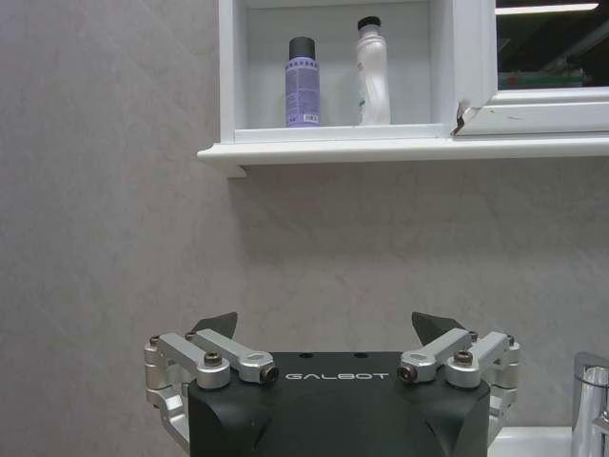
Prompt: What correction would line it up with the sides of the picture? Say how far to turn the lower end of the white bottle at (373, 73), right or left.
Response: Turn it 3° left.

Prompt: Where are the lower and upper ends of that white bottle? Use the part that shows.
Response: (375, 125) and (370, 16)

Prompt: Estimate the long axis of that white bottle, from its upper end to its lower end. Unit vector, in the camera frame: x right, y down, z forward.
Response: (0.04, 1.00, -0.04)

